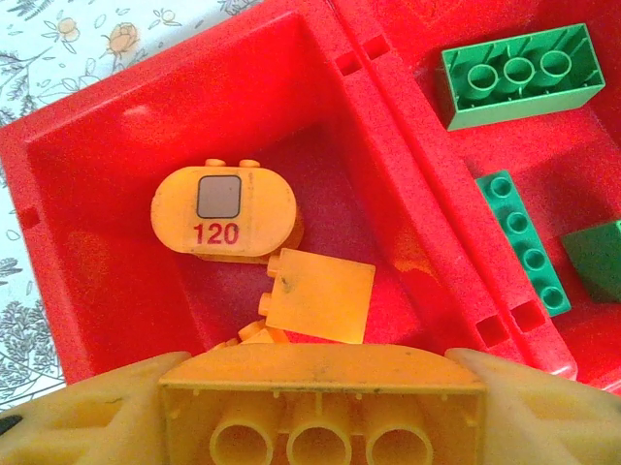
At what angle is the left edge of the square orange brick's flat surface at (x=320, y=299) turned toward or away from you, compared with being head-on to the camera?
Away by 3°.
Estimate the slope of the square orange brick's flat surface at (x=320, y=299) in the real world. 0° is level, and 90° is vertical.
3°.
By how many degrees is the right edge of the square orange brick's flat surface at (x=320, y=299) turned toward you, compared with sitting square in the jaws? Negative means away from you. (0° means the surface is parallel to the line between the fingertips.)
4
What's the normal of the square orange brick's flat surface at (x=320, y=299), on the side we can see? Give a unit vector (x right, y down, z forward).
[-0.09, -0.16, -0.98]
